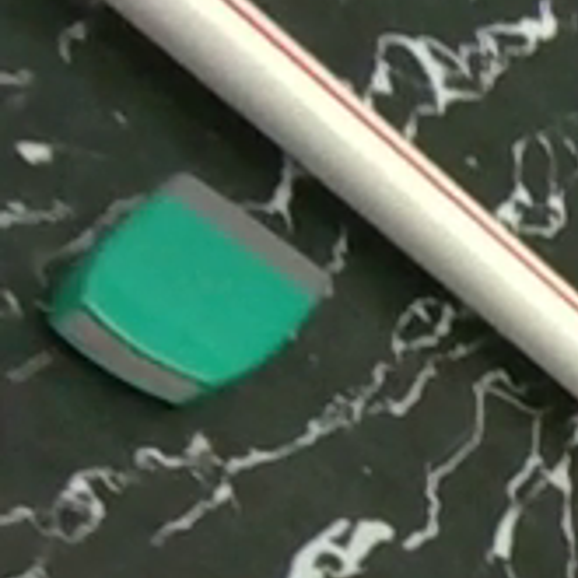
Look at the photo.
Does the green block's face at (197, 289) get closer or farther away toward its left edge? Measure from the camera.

closer

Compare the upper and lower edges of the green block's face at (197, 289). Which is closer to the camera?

lower

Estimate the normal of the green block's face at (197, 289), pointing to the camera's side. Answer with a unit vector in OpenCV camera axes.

x=0.43, y=-0.37, z=-0.83

